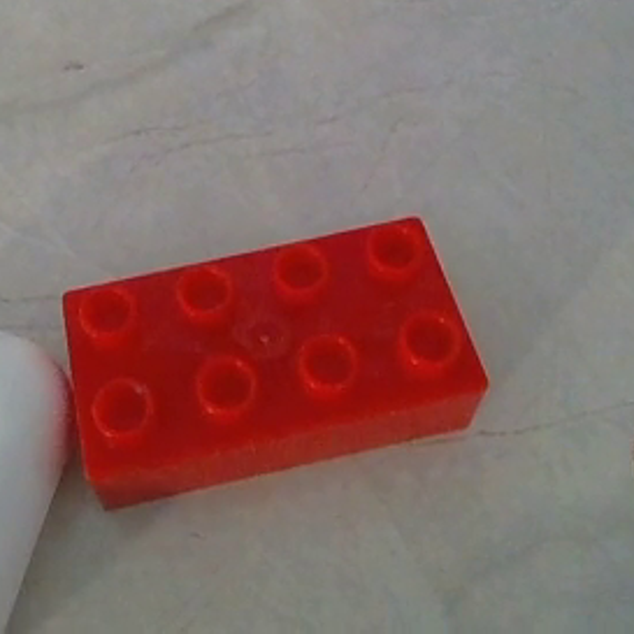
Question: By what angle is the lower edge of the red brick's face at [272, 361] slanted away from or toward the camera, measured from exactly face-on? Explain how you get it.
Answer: Normal (right, down, forward): x=0.02, y=-0.28, z=-0.96
Result: toward by 14 deg

